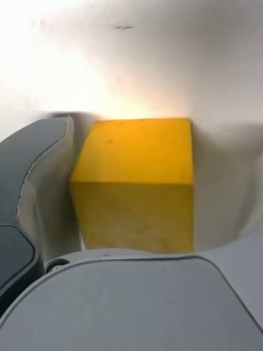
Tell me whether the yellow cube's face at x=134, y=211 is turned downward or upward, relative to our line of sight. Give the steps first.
Normal (right, down, forward): x=-0.12, y=0.58, z=-0.81
Result: downward
